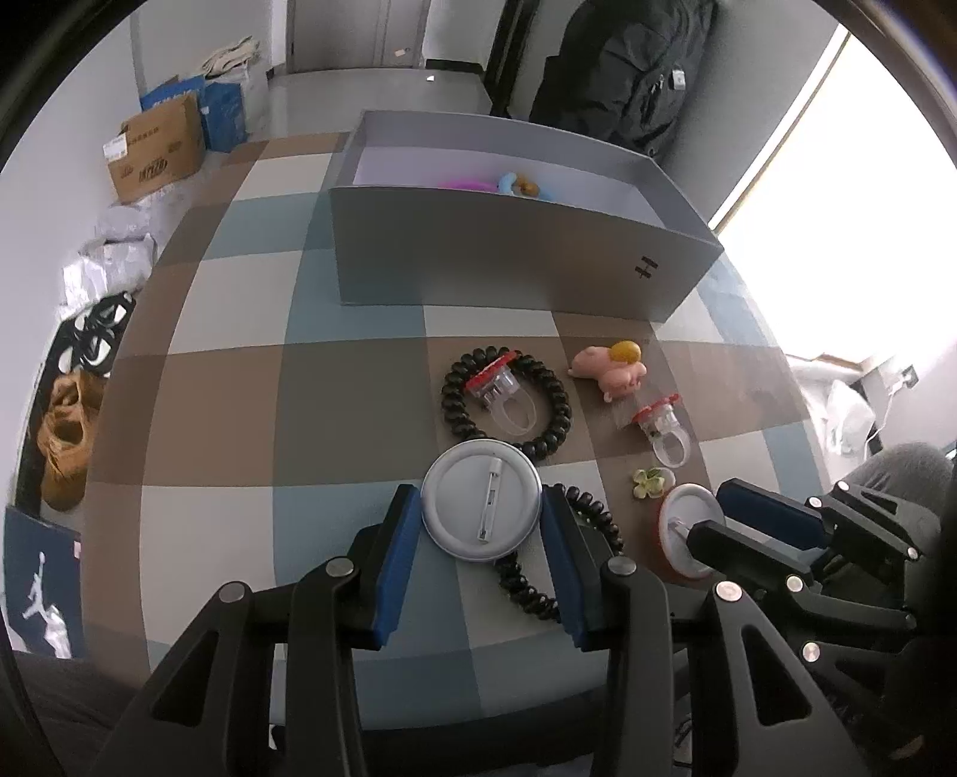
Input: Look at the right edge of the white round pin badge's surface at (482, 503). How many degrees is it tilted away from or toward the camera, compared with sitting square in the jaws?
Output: 4° toward
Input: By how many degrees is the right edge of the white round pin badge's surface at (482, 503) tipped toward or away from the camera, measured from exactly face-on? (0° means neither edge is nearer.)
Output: 2° toward
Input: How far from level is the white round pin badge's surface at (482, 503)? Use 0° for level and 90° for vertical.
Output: 16°
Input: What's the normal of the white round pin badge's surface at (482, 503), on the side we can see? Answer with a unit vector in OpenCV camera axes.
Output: [-0.05, -0.35, -0.94]
